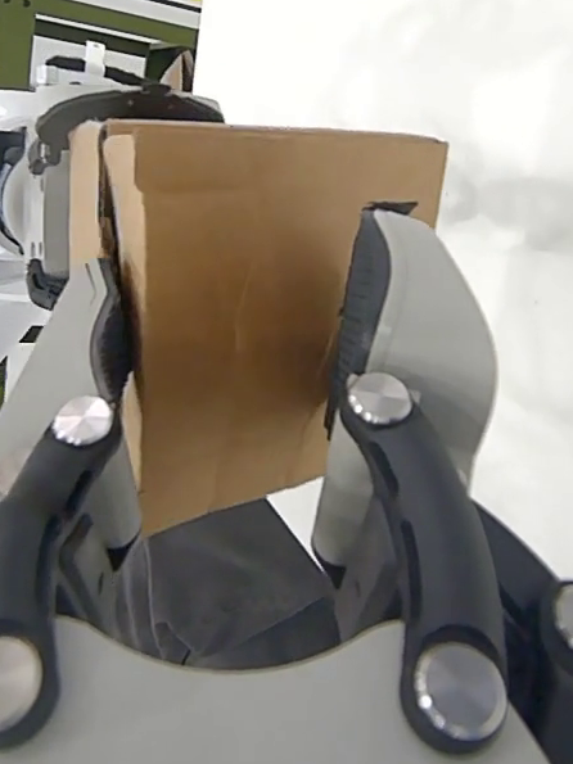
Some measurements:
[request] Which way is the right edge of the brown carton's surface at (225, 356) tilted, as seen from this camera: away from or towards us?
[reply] away
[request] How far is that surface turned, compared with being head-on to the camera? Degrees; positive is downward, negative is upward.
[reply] 25
